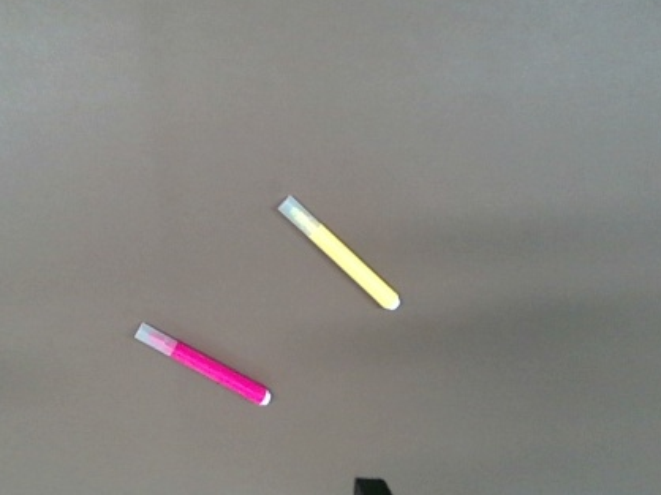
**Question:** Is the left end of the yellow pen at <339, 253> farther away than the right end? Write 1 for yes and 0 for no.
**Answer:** 0

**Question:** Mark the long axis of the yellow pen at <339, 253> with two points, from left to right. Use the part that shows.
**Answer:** <283, 201> and <397, 308>

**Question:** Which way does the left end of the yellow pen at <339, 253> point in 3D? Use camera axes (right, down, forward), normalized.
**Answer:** [-0.70, -0.67, -0.26]

